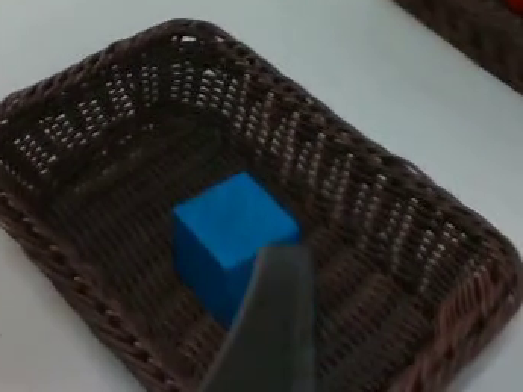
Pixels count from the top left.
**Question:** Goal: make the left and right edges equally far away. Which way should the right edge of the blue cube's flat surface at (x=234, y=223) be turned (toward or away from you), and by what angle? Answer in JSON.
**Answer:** {"turn": "toward", "degrees": 2}

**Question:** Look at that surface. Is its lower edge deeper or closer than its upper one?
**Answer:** Closer.

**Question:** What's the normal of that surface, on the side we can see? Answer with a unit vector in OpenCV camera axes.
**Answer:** [0.04, -0.64, -0.76]

